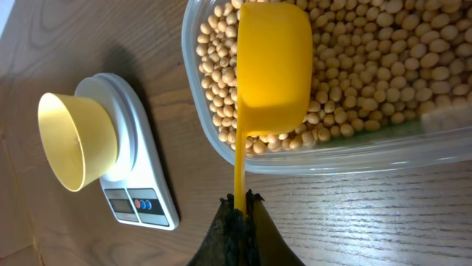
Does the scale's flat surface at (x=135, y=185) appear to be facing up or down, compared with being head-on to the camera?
down

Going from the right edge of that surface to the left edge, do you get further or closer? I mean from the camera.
further

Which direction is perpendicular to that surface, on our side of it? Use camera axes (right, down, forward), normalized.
(-0.53, 0.31, -0.79)

